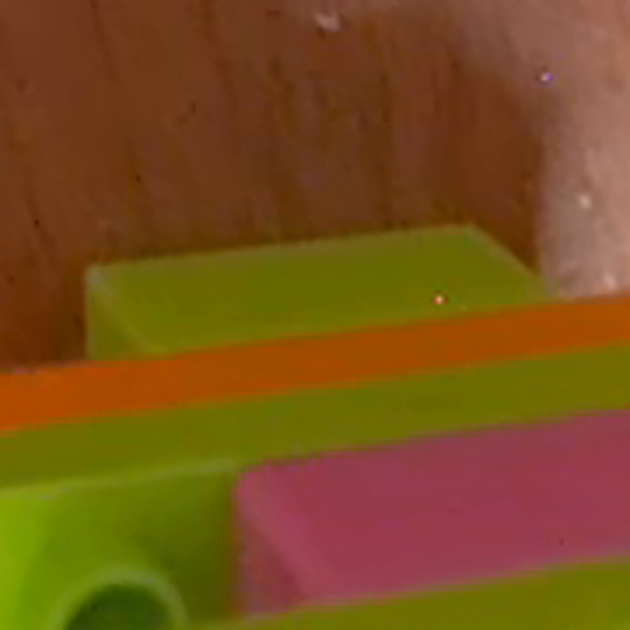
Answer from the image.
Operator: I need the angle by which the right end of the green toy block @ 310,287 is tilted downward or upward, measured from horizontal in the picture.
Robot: 7° up
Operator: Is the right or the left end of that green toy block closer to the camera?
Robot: left
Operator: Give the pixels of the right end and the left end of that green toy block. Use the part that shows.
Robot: 537,258 and 82,317
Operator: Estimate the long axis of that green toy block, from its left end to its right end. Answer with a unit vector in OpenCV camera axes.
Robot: (0.95, -0.12, 0.29)
